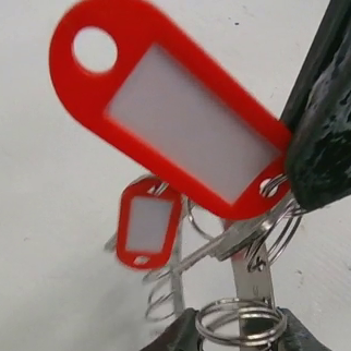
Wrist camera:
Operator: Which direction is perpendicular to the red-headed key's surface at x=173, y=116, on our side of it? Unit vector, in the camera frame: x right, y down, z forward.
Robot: (0.13, 0.40, -0.91)
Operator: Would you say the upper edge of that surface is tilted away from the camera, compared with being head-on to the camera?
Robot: no
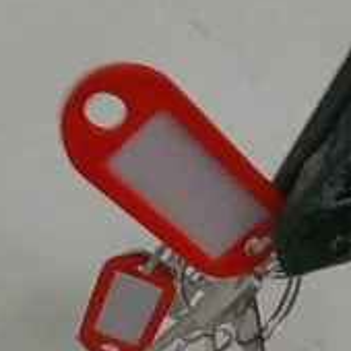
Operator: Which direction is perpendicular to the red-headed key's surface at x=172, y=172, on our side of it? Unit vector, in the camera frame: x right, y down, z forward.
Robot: (0.15, 0.49, -0.86)
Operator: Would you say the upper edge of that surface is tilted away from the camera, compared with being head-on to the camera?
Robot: no
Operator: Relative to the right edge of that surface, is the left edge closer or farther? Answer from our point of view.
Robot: closer
